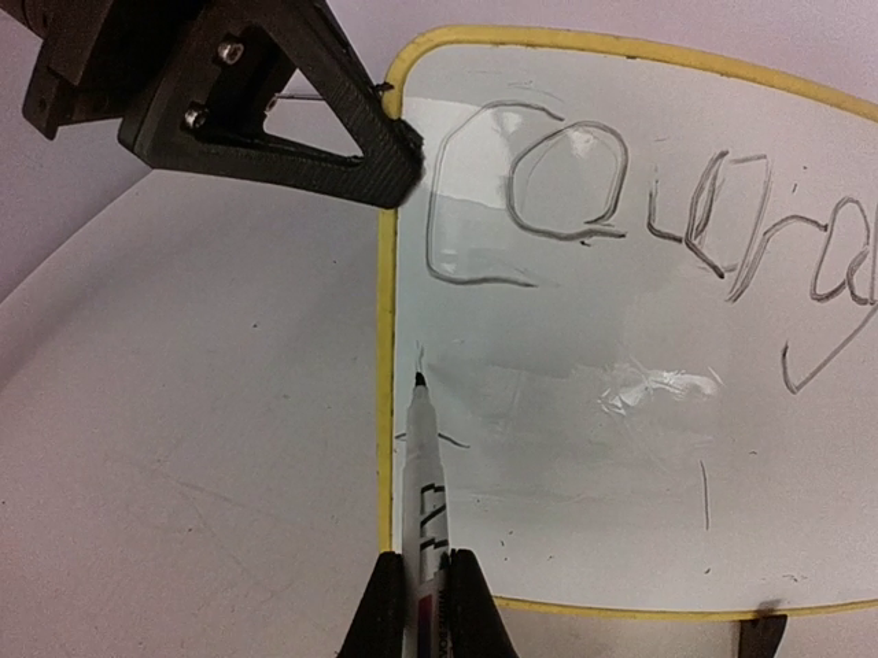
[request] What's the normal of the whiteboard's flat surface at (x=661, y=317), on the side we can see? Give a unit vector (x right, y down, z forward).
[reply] [-0.20, 0.34, -0.92]
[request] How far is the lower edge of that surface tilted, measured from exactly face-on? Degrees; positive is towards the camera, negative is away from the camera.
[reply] -19
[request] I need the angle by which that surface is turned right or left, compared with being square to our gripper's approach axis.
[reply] 13 degrees left.
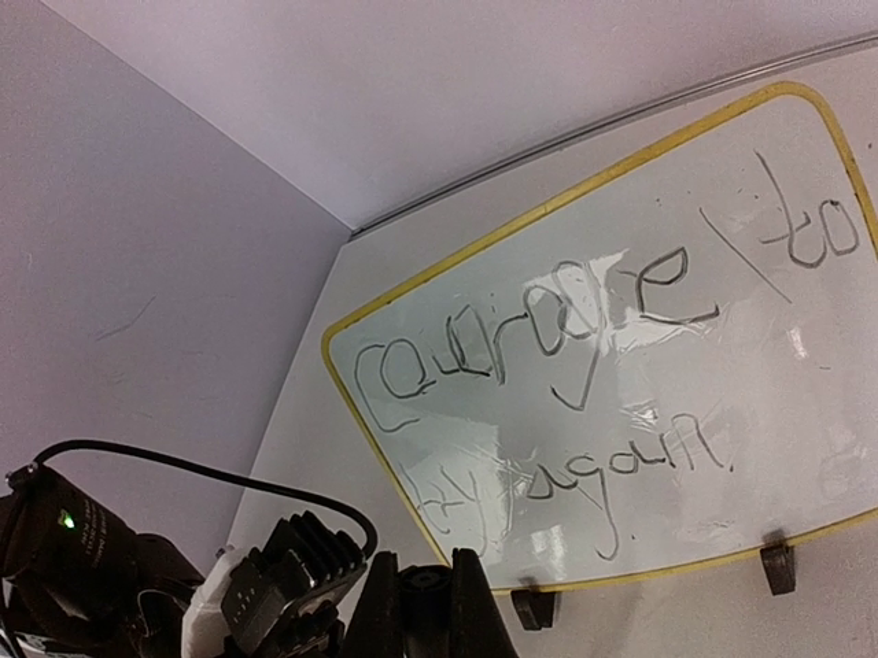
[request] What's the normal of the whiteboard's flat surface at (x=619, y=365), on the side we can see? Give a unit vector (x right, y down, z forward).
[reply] [-0.46, 0.30, -0.83]
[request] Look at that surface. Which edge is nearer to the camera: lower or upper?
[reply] The upper edge.
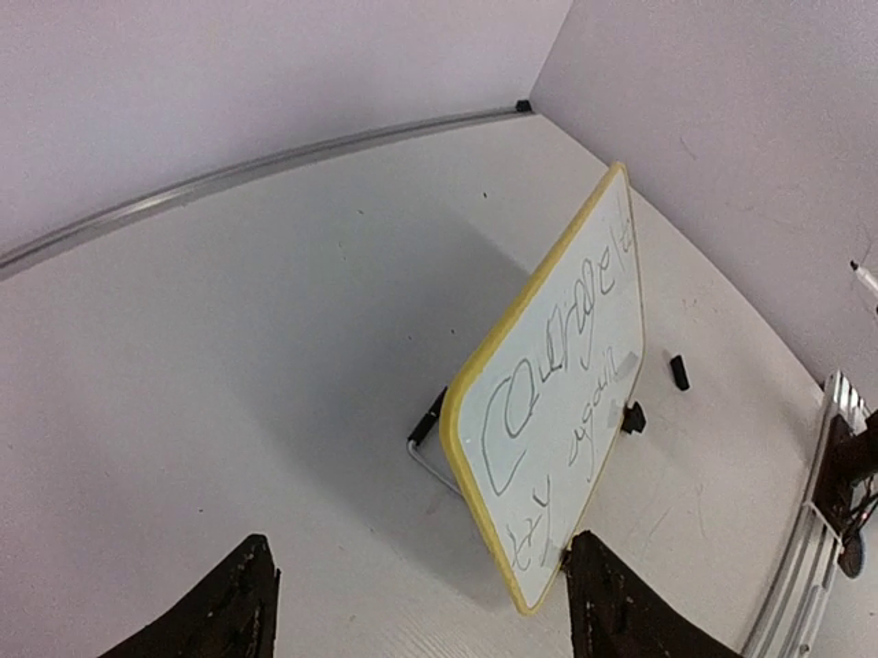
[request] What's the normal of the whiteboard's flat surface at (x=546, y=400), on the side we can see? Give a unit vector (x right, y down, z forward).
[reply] [0.80, 0.08, -0.59]
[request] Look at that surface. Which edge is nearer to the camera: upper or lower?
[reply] The upper edge.
